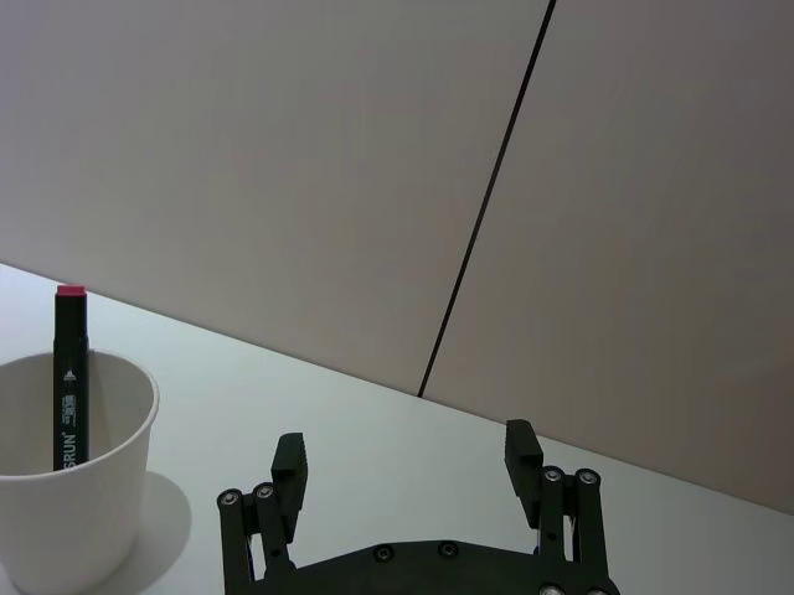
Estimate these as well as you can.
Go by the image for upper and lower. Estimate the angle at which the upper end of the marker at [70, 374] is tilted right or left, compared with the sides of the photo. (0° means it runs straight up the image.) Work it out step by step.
Ends: upper [72, 285]; lower [69, 467]
Result: 1° right
